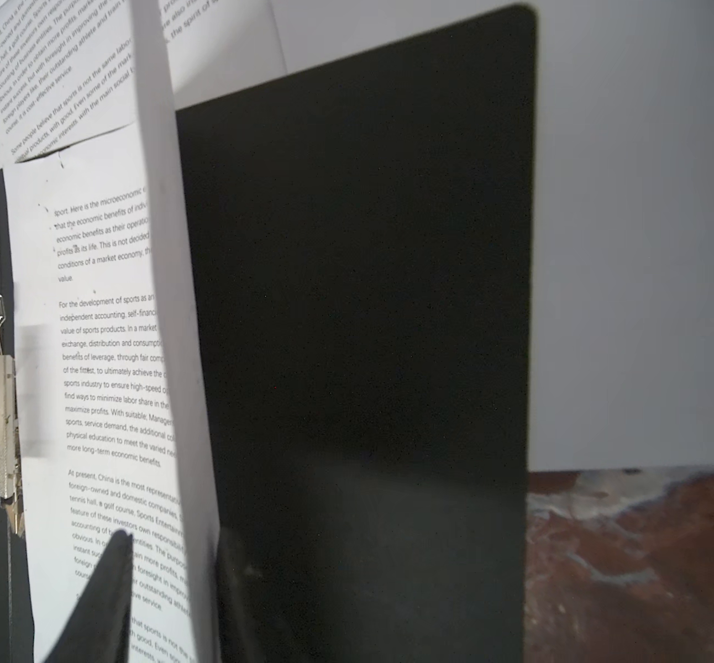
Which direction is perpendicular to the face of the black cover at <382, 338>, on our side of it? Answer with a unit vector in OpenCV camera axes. (-0.04, 0.04, -1.00)
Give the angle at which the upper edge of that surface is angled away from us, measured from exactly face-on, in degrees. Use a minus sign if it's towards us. -3
